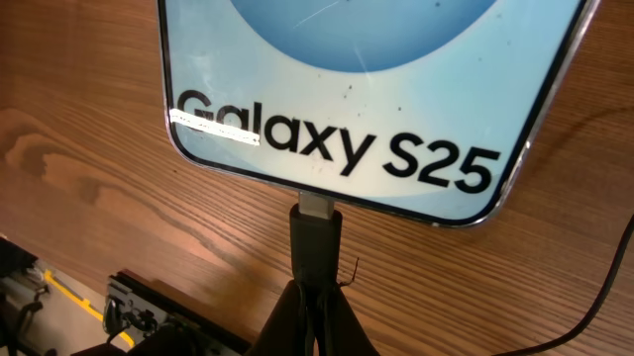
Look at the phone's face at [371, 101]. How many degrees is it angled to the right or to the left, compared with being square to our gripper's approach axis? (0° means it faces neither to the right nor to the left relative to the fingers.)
Left by 14 degrees
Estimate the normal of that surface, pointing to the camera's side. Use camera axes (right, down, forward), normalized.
(-0.24, 0.34, -0.91)
